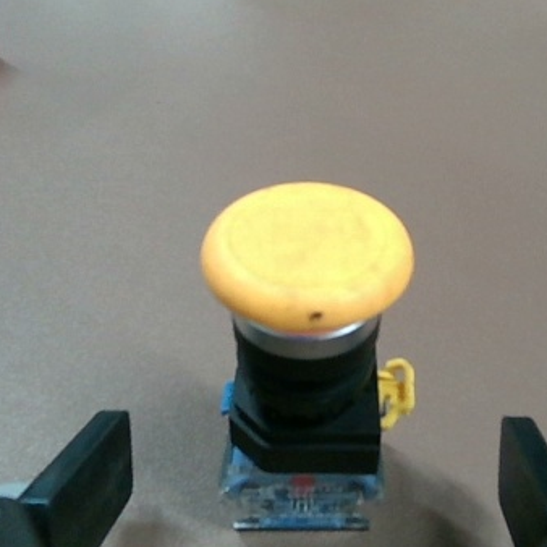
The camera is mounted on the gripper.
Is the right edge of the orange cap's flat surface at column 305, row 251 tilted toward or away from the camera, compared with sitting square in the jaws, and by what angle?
Away from the camera by 4°
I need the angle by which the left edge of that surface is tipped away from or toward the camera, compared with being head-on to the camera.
0°
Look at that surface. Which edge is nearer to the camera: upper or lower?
The lower edge
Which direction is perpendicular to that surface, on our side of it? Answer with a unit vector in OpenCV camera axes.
(-0.03, -0.71, -0.70)
